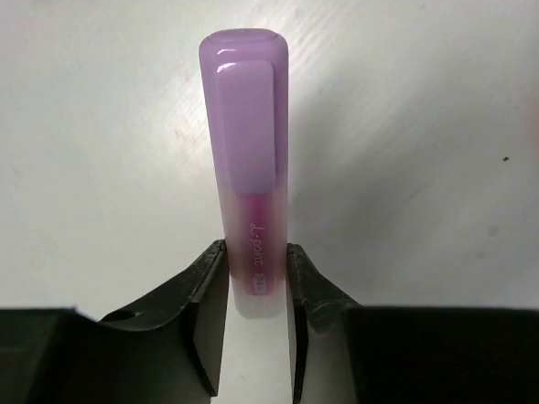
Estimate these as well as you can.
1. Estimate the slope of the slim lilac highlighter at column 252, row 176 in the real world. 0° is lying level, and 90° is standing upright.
23 degrees
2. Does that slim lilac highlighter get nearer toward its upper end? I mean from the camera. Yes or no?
yes
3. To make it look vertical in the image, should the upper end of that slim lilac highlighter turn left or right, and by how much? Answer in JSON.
{"turn": "right", "degrees": 4}
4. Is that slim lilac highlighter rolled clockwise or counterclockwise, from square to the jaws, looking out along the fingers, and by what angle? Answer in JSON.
{"direction": "counterclockwise", "degrees": 1}
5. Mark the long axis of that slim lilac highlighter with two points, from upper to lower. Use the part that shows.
column 242, row 29 and column 261, row 313
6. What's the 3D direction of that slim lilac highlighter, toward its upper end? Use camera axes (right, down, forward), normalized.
[-0.03, -0.81, -0.59]
